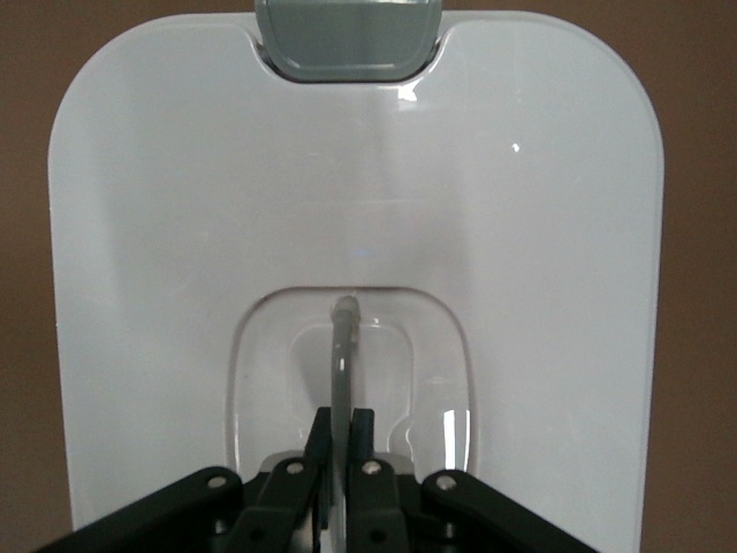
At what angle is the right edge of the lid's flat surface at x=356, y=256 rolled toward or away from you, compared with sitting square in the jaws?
Toward by 2 degrees
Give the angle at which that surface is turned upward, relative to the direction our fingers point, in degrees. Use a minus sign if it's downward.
-3
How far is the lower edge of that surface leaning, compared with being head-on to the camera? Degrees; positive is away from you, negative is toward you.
4
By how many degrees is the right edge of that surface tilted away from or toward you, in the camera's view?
Toward by 4 degrees
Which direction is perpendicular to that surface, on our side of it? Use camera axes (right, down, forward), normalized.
(-0.04, 0.12, -0.99)
